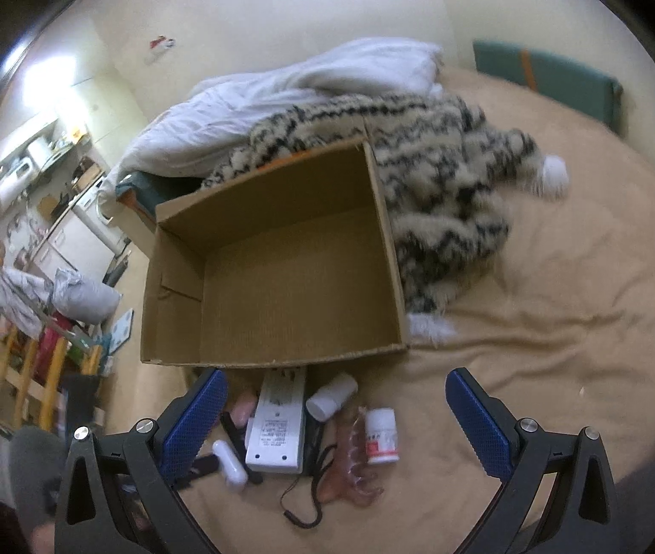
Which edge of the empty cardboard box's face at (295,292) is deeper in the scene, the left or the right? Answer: the left edge
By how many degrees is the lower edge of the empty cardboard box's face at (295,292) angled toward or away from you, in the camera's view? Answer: toward me by 18 deg
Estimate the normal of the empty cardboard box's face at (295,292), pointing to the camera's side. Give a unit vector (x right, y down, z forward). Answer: (-0.34, -0.34, -0.88)
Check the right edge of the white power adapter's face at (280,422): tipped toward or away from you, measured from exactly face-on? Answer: toward me
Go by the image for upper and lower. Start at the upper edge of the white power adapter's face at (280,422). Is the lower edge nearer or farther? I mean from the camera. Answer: nearer
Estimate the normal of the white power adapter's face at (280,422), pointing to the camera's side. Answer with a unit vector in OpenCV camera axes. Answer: (-0.12, -0.90, -0.43)
